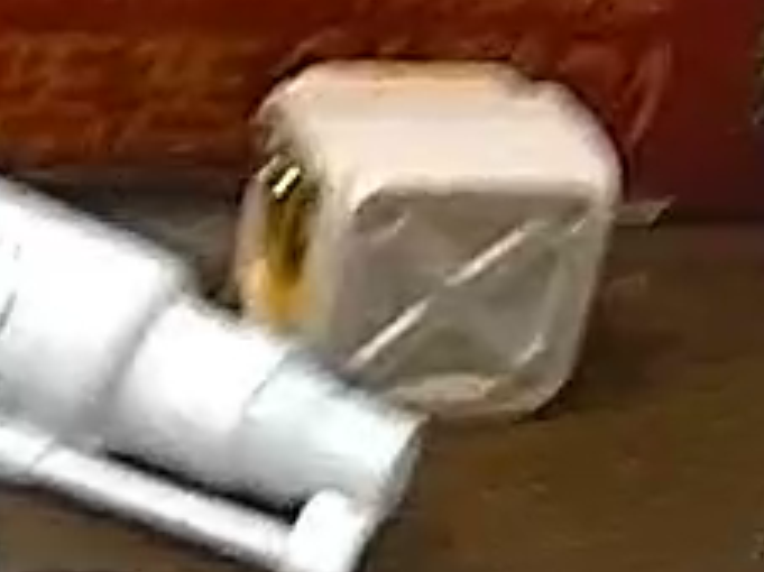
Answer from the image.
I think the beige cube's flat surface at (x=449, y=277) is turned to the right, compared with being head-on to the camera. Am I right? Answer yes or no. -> yes
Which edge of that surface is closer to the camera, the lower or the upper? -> the upper edge
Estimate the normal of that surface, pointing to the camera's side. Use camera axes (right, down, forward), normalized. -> (0.32, 0.52, -0.79)
